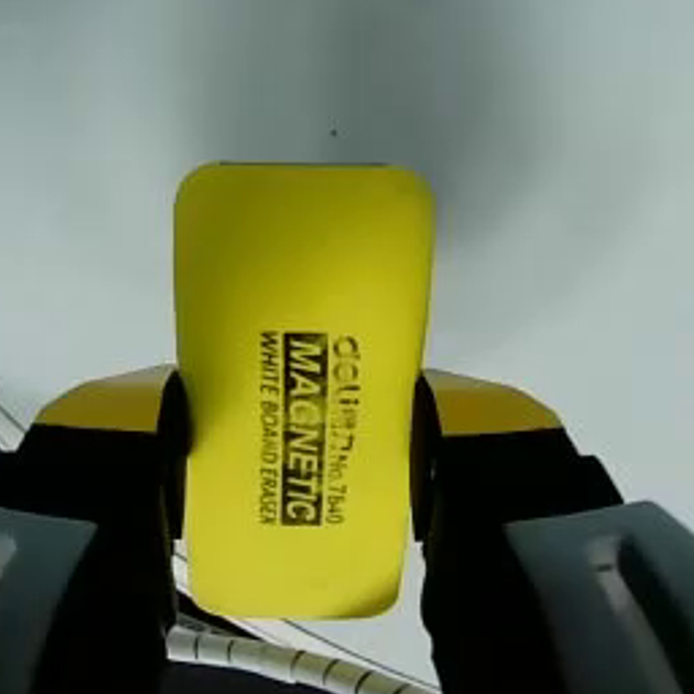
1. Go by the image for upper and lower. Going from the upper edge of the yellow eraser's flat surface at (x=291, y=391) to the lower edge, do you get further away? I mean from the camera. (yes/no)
yes
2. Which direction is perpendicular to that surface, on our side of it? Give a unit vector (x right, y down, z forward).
[0.09, 0.27, -0.96]
